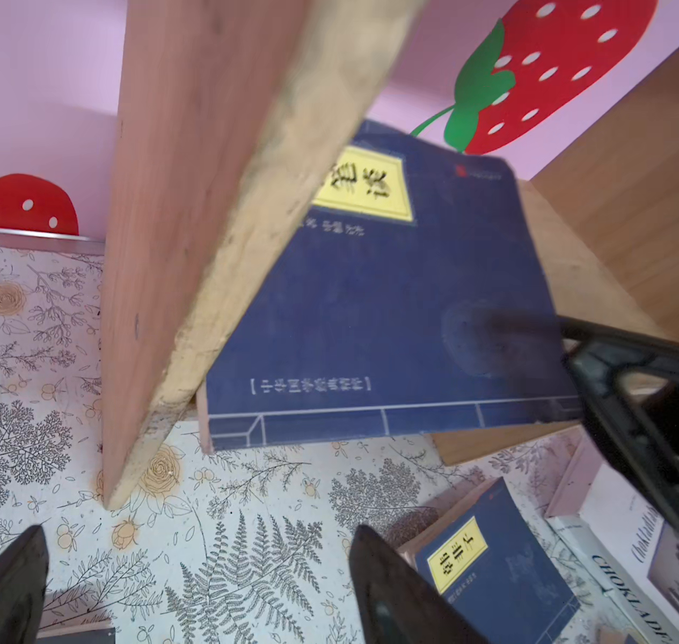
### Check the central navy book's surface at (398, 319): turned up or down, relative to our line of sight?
up

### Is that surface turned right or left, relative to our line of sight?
right

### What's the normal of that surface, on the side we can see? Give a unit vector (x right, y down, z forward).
x=0.59, y=-0.33, z=-0.73

